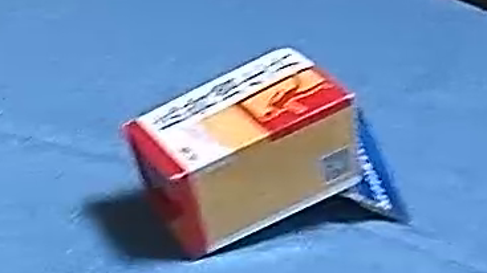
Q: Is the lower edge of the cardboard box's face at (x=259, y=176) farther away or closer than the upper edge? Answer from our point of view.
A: farther away
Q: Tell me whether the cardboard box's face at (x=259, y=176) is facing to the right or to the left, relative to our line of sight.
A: right
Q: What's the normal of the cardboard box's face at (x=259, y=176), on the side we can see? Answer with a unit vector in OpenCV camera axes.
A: x=0.50, y=0.50, z=-0.71
